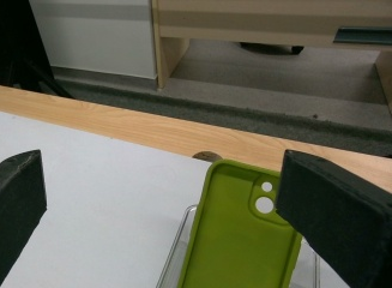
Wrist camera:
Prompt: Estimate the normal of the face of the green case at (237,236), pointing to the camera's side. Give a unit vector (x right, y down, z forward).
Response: (-0.11, -0.09, -0.99)

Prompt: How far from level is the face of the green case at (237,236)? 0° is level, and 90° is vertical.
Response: 41°

